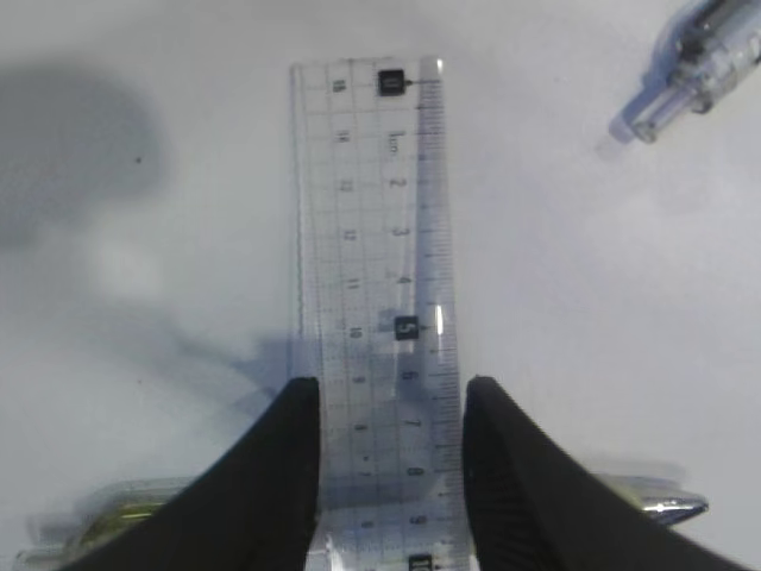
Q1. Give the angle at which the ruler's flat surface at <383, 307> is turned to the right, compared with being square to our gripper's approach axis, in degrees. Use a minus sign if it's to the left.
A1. 3

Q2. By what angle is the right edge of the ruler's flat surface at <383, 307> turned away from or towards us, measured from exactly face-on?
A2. away by 3°

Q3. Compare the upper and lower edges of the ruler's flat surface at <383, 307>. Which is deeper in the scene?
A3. lower

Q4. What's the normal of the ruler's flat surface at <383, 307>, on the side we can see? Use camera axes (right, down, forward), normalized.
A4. (0.05, 0.15, -0.99)

